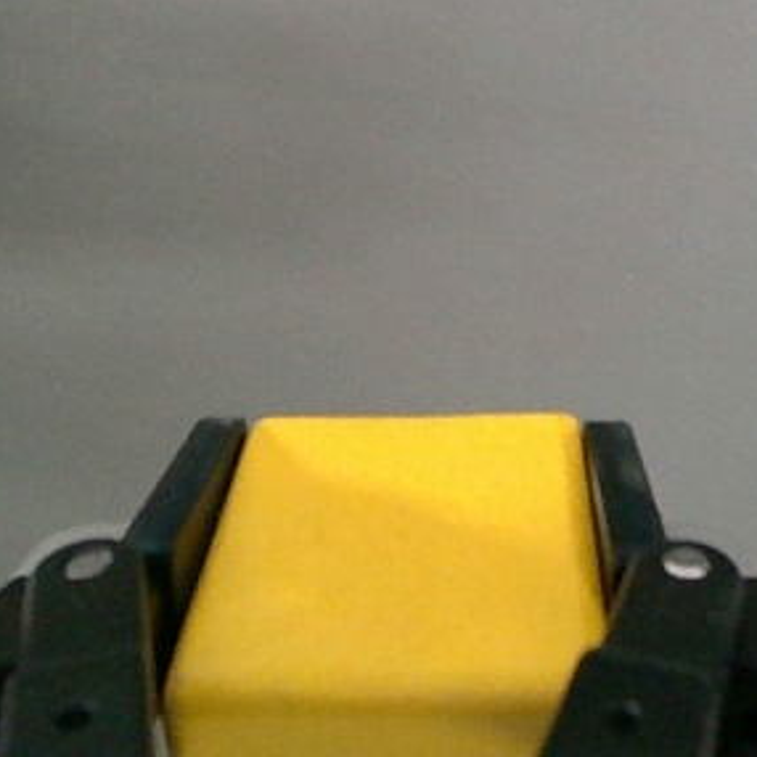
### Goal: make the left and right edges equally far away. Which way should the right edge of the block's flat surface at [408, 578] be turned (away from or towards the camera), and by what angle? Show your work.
Normal (right, down, forward): [-0.07, -0.82, -0.57]
Result: Turn it away from the camera by 5°.

